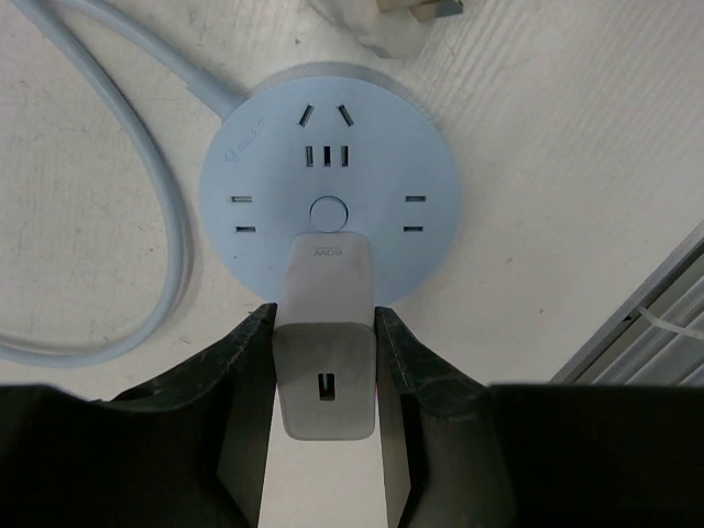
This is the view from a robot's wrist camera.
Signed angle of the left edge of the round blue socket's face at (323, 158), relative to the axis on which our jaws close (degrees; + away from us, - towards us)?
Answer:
0
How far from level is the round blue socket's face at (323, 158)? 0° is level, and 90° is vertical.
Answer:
1 degree.
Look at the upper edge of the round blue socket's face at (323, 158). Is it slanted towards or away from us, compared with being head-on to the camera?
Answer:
Towards.
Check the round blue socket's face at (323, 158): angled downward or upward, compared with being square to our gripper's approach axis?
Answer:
Up.
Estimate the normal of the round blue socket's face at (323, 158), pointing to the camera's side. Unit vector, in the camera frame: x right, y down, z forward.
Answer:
[0.01, 0.50, -0.86]
